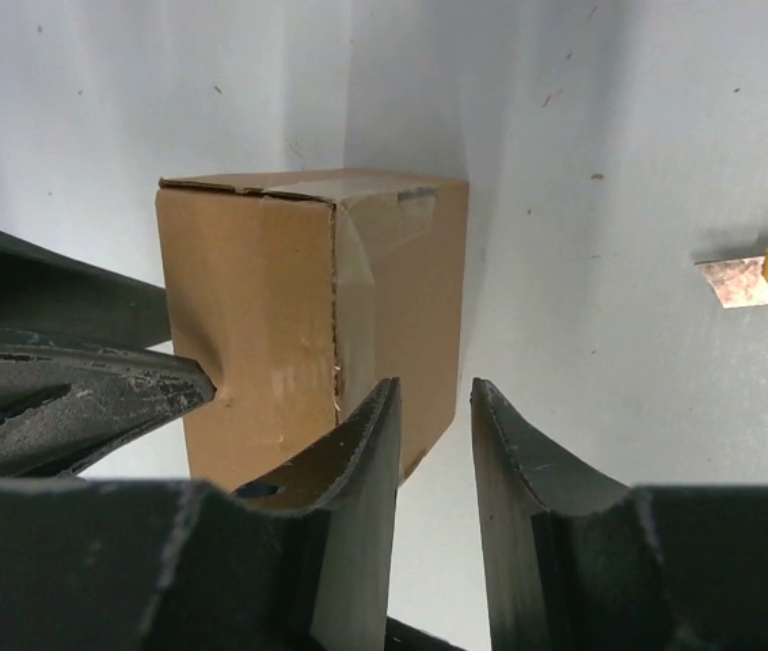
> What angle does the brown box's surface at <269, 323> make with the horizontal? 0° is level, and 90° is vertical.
1°
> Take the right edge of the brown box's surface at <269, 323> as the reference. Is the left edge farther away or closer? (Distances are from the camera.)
Farther away
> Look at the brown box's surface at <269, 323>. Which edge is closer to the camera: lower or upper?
Upper
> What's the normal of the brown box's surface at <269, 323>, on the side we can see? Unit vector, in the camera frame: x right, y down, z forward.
x=-0.47, y=0.27, z=-0.84
